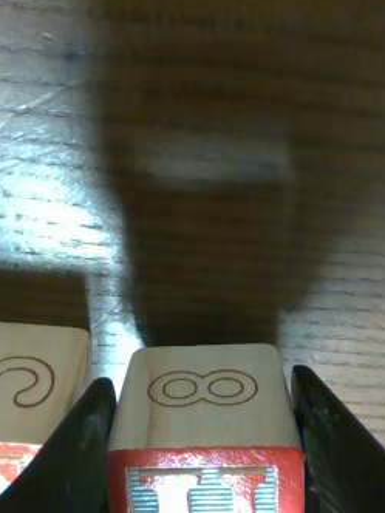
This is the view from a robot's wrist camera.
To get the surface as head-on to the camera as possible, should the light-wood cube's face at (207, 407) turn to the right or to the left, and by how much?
turn it 2° right
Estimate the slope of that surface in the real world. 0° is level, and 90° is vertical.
90°
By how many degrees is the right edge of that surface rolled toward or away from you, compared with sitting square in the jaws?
2° toward
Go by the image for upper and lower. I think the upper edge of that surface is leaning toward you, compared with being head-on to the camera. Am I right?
no
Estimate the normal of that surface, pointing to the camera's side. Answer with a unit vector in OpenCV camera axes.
[-0.04, -0.86, -0.51]
